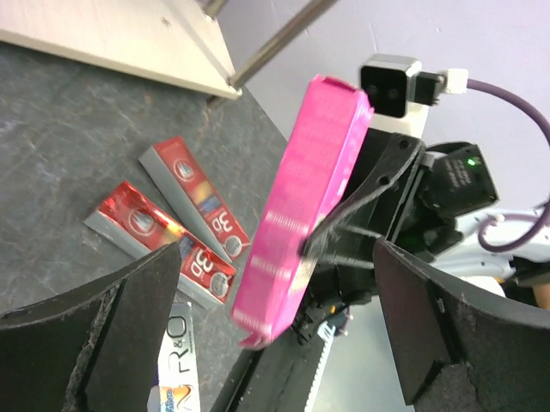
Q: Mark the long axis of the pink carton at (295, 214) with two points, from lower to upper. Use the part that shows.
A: (245, 347) and (345, 83)
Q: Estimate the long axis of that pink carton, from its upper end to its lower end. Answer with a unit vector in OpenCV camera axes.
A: x=-0.34, y=0.93, z=0.15
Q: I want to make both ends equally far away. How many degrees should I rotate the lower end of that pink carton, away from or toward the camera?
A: turn it toward the camera by 10°
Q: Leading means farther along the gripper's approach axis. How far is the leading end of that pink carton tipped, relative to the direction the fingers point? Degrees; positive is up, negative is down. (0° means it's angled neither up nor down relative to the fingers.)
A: 48
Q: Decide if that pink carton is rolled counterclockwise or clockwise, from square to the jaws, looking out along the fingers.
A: clockwise
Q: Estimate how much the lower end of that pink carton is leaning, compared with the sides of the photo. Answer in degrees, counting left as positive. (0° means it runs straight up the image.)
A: 21
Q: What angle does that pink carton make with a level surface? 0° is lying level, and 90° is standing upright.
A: 43°
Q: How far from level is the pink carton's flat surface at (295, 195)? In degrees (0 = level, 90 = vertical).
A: 68°
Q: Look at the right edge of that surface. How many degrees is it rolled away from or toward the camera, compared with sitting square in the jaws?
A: toward by 15°
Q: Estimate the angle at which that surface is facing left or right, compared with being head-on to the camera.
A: left by 13°
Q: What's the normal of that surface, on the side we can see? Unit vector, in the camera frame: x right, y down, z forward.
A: x=-0.28, y=0.05, z=-0.96
